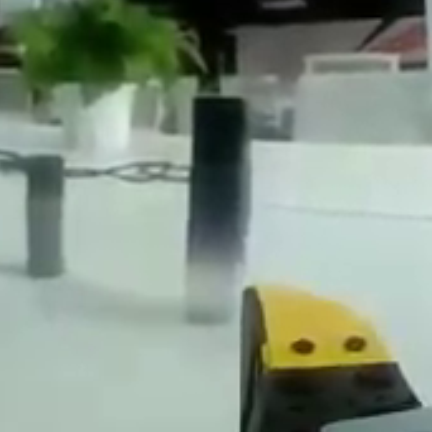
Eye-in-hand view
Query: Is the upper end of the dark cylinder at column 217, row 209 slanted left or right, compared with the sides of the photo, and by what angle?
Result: Right by 3 degrees
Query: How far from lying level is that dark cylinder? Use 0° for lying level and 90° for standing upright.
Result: 88 degrees
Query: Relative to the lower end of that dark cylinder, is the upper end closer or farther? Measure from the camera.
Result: Closer
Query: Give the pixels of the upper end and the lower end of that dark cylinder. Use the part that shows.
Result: column 221, row 97 and column 210, row 320
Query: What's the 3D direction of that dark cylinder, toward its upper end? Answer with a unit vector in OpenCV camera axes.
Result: x=0.04, y=-0.98, z=-0.22
